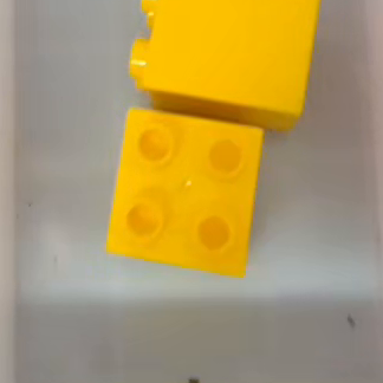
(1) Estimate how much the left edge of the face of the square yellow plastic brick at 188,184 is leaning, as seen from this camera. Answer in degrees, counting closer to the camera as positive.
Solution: -3
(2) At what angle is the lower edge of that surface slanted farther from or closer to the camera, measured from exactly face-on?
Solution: 4° closer
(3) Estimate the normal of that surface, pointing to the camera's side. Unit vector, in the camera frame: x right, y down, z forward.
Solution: [-0.05, -0.05, -1.00]
